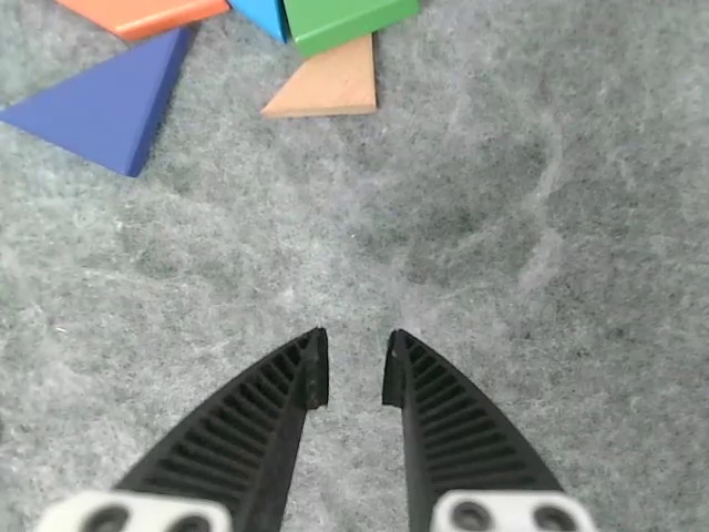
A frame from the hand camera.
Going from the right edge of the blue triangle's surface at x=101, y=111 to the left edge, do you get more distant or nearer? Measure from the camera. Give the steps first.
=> Normal (right, down, forward): (-0.08, 0.06, -0.99)
Result: more distant
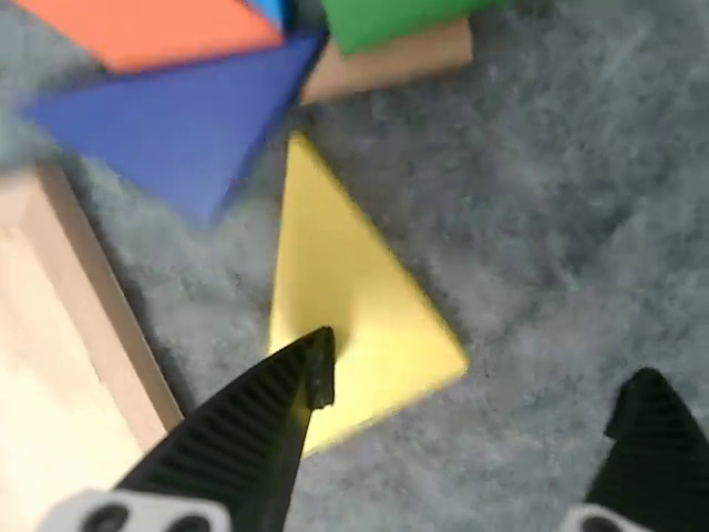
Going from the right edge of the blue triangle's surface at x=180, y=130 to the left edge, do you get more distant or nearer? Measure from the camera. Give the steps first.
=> Normal (right, down, forward): (-0.09, 0.33, -0.94)
Result: more distant
